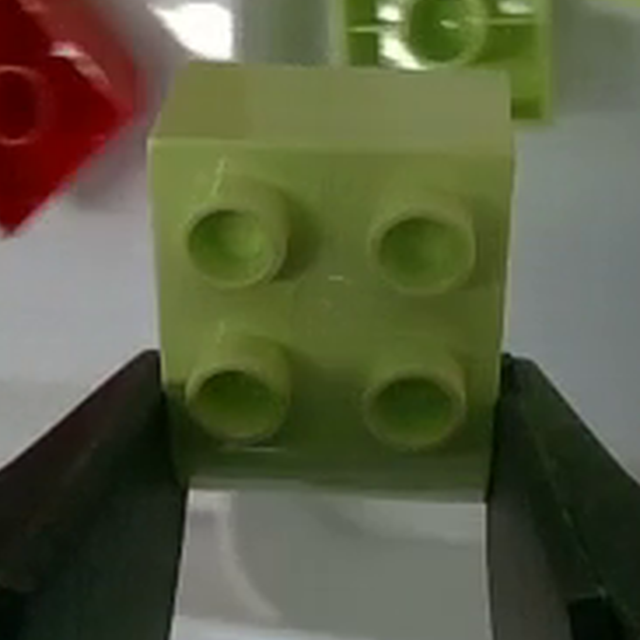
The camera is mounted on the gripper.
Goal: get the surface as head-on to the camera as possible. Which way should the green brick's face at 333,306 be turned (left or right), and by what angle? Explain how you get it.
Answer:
Normal (right, down, forward): (-0.10, 0.46, -0.88)
Result: turn it right by 6°
